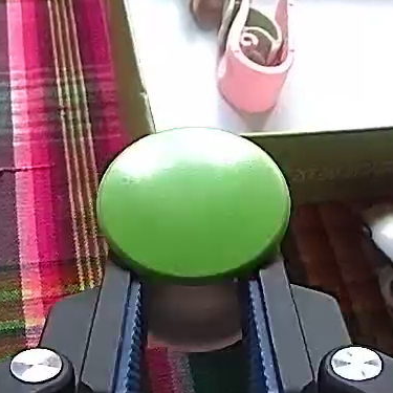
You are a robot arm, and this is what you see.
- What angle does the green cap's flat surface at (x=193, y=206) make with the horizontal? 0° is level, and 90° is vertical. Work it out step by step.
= Normal (right, down, forward): (0.03, -0.55, -0.84)
Up: (0.15, -0.53, -0.84)
Result: 7 deg
